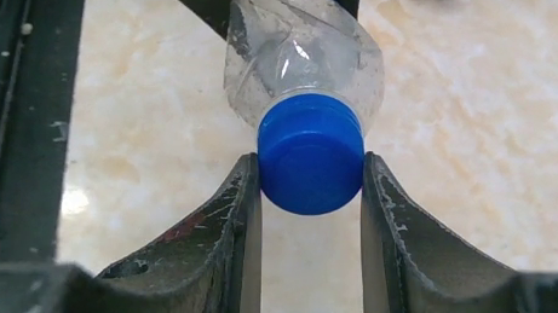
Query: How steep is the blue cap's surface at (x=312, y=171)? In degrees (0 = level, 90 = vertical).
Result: 62 degrees
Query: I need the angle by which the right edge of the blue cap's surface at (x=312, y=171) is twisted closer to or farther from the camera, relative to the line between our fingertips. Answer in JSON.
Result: {"direction": "farther", "degrees": 2}
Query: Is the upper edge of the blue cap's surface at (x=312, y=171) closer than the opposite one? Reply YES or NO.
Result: YES
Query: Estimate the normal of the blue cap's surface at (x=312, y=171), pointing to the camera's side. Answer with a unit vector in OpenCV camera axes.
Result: [-0.04, 0.50, -0.86]
